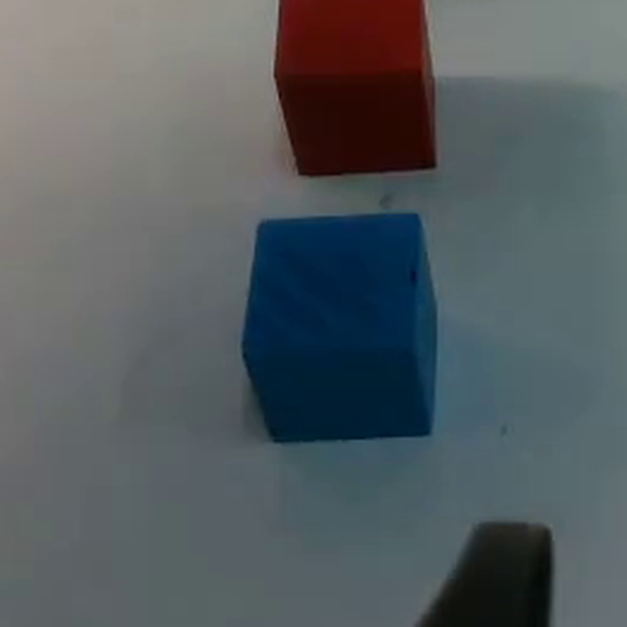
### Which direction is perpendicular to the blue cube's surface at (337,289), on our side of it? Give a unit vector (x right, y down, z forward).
x=-0.16, y=-0.60, z=-0.78

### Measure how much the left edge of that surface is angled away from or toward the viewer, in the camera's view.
away by 11 deg

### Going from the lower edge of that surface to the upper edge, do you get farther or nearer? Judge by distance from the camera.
farther

